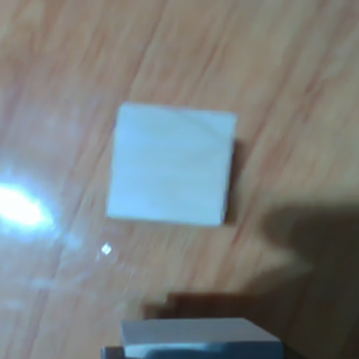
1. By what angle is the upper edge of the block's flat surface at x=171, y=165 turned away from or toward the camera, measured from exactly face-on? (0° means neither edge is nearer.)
3° away
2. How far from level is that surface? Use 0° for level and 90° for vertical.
1°
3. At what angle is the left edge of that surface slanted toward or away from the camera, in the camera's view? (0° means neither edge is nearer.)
5° toward
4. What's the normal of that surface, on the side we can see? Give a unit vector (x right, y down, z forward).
(0.10, -0.03, -0.99)
